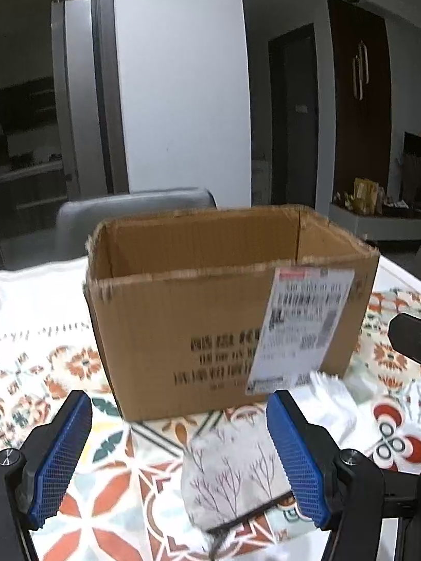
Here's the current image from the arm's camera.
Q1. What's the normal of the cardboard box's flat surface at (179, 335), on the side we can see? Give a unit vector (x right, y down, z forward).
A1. [0.22, 0.47, -0.86]

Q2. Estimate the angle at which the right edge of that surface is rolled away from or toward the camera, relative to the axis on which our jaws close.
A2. away from the camera by 7°

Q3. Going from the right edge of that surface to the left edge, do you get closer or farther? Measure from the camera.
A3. closer

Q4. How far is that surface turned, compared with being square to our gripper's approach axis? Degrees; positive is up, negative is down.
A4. -19

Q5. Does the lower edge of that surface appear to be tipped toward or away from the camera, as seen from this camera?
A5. away from the camera

